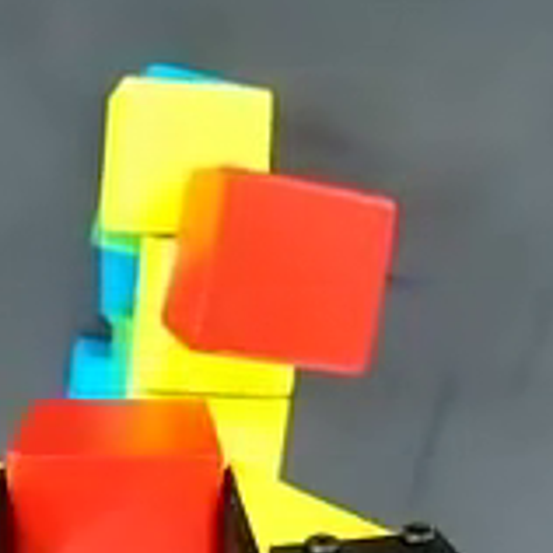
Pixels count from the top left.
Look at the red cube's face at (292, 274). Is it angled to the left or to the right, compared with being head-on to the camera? right
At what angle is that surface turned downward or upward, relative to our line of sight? down by 11°
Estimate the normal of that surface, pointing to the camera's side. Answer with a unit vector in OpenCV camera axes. (0.27, 0.18, -0.95)
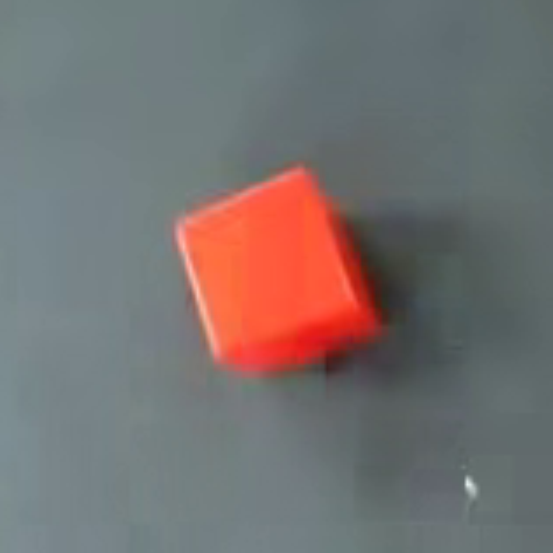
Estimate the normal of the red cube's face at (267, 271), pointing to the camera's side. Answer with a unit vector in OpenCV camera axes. (-0.29, -0.21, -0.93)
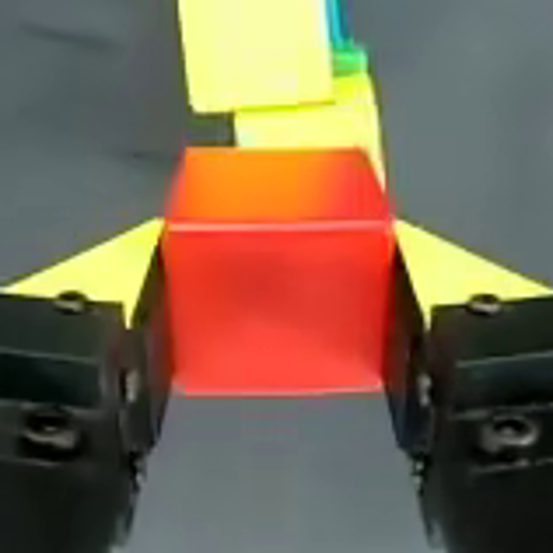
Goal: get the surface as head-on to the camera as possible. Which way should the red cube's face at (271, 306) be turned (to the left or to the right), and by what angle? turn it right by 3°
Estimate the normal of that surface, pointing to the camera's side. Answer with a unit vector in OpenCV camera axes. (-0.03, 0.51, -0.86)
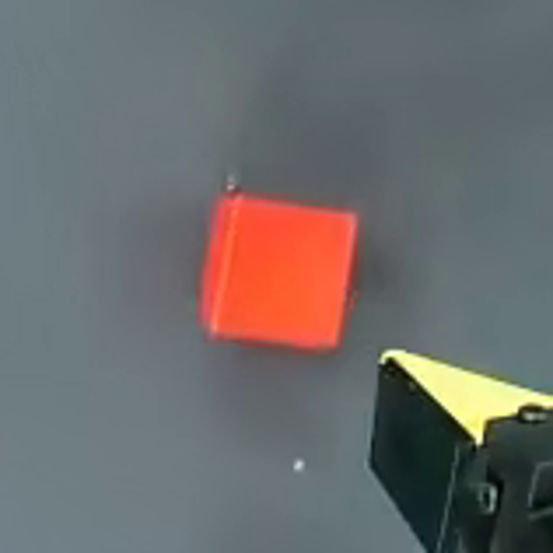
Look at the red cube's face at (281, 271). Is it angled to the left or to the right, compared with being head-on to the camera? right
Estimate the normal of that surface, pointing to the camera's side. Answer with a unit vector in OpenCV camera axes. (0.16, 0.11, -0.98)
